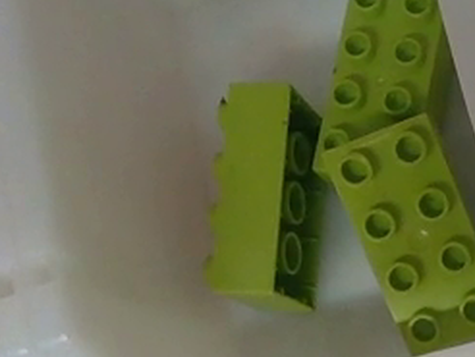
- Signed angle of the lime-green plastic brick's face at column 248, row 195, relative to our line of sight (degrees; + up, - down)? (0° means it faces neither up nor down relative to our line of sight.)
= 20
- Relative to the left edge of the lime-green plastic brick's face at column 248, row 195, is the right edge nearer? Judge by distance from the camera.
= Yes.
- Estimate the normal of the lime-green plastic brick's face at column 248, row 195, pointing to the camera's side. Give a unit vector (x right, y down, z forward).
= [-0.44, -0.32, -0.84]
